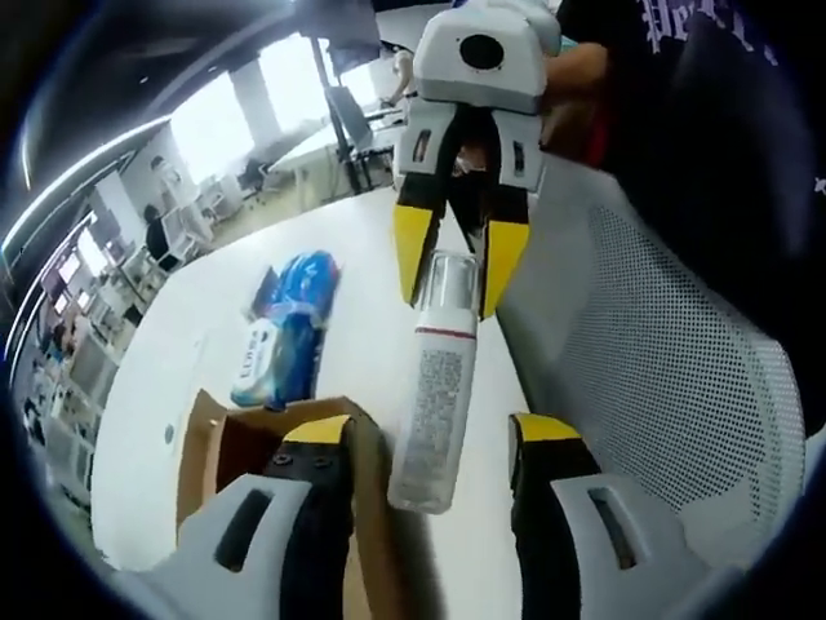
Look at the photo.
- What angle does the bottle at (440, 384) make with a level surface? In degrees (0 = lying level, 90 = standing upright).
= 21 degrees
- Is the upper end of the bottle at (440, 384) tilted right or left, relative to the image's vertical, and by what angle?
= 8 degrees right
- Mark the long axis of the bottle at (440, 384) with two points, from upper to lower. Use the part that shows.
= (455, 253) and (421, 512)
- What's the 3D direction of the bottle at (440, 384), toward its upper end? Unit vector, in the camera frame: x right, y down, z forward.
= x=0.15, y=-0.93, z=0.32
